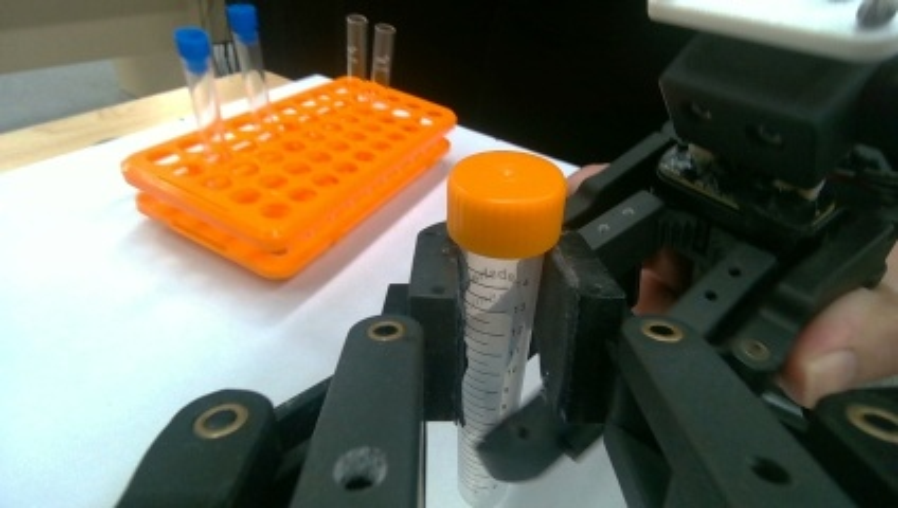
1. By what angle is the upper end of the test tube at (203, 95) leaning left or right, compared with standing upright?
2 deg left
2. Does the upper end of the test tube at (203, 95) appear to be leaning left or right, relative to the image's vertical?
left
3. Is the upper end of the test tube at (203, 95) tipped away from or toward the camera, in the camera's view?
toward
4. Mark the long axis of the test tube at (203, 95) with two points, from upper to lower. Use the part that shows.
(190, 28) and (216, 157)
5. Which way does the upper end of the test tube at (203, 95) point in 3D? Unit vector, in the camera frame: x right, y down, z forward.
(0.24, -0.58, -0.78)
